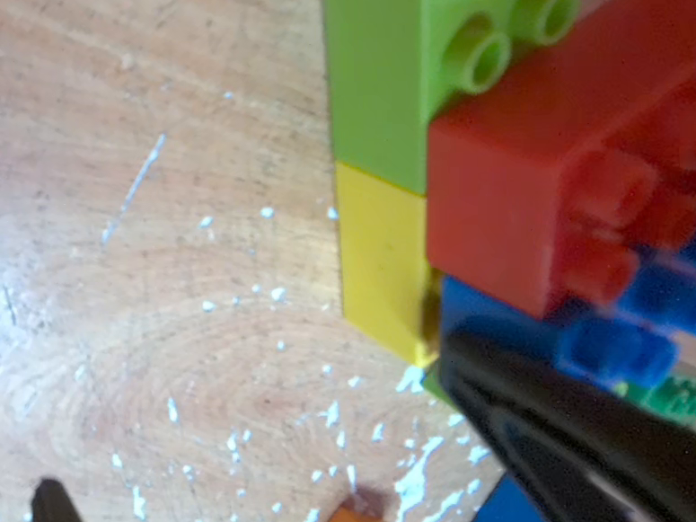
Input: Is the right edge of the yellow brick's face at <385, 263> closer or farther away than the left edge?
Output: closer
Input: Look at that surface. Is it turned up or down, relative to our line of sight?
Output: down
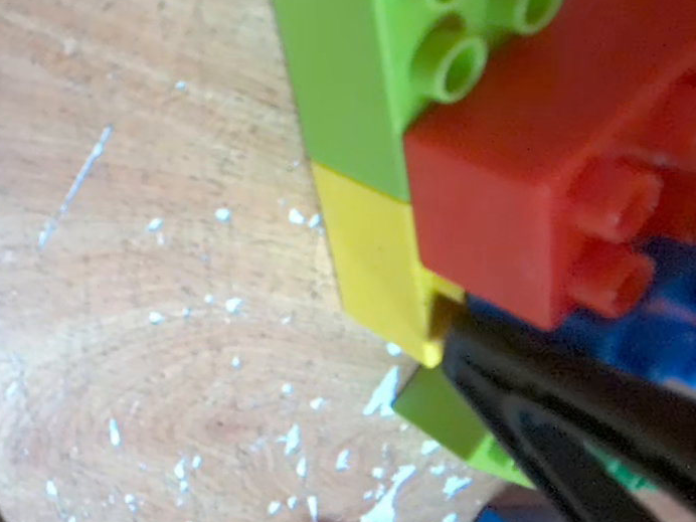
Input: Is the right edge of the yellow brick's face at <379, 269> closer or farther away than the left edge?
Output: closer
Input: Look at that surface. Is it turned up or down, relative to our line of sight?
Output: down
